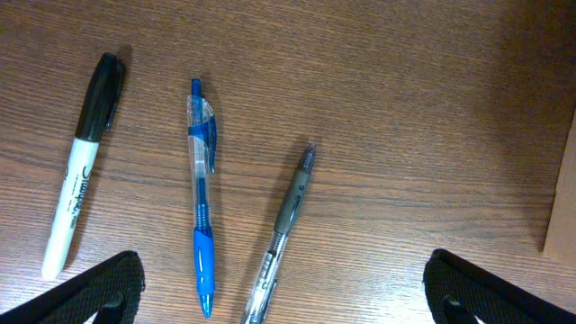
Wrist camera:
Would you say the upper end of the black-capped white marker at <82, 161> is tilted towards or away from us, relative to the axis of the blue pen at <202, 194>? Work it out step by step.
Ends: upper <114, 55>; lower <47, 280>
Axis, lower to upper (right, down, forward): [0.32, -0.94, -0.05]
Other ends: upper <200, 78>; lower <205, 318>
Other axis, lower to upper: [0.00, -1.00, -0.04]
Result: Towards us.

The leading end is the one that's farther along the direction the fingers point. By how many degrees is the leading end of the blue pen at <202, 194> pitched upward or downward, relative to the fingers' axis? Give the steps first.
Ends: upper <200, 78>; lower <205, 318>
Axis, lower to upper (right, down, forward): [0.00, -1.00, -0.04]
Fingers: [0.01, -0.44, 0.90]
Result: 66 degrees upward.

